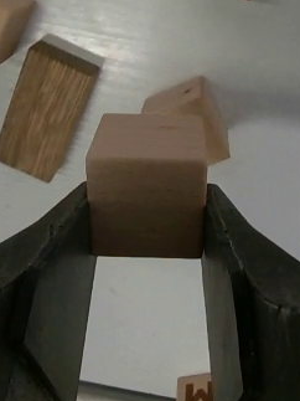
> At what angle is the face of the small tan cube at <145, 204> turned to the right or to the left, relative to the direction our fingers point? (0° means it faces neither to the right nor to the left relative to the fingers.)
1° left
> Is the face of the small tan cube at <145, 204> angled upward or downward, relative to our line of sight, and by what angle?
36° down
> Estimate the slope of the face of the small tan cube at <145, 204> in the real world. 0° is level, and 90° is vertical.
5°
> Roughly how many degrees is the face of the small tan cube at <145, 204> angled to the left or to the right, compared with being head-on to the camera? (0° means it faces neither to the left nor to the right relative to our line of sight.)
4° left
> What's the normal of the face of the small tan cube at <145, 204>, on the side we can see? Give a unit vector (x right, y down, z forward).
x=-0.05, y=0.58, z=-0.81
